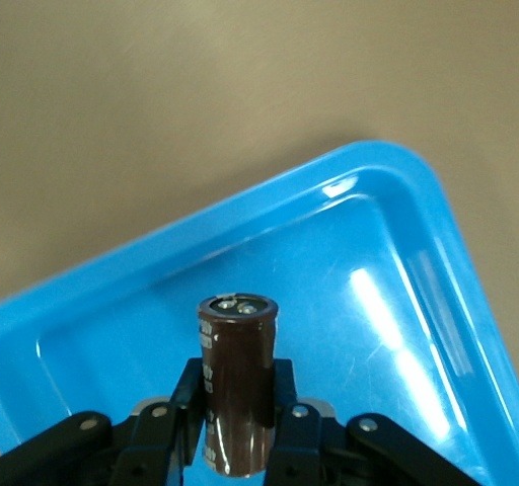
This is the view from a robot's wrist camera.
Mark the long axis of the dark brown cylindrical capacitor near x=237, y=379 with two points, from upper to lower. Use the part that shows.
x=235, y=294 and x=239, y=476
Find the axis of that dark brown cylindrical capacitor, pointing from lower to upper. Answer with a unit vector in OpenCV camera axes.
x=-0.01, y=-0.99, z=-0.10
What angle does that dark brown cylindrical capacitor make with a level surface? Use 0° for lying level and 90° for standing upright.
1 degree
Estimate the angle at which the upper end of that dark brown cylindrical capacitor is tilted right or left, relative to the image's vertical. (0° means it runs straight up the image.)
1 degree left
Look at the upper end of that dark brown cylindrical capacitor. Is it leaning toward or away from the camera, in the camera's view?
toward the camera
